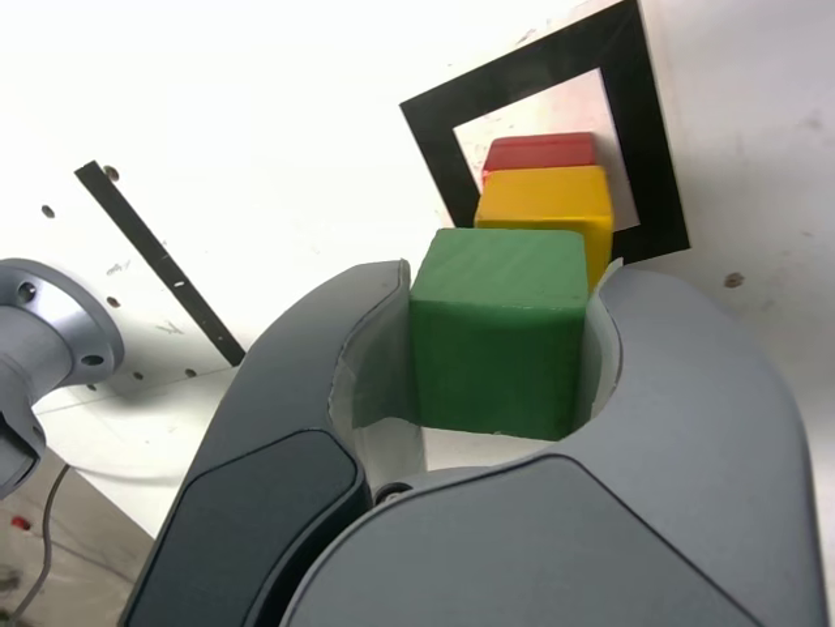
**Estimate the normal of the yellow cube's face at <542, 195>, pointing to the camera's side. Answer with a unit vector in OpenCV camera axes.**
(-0.16, -0.79, -0.60)

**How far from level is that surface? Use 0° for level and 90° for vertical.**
87°

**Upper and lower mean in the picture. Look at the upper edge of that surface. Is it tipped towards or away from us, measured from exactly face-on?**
Away

